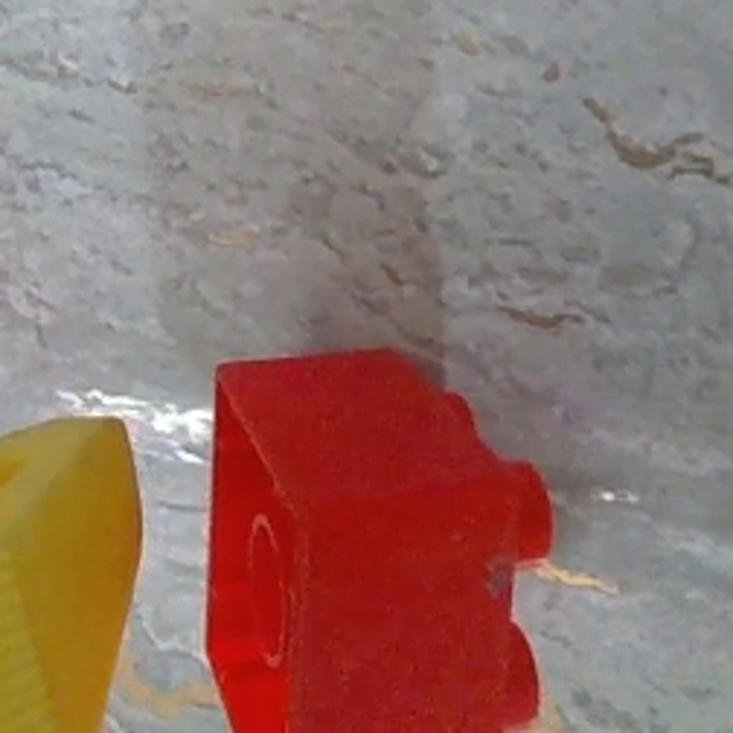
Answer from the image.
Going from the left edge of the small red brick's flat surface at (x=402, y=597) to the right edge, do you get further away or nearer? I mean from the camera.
further away

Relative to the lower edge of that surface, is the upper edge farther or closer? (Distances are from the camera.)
closer

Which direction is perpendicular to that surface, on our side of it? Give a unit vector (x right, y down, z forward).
[0.33, 0.38, -0.86]

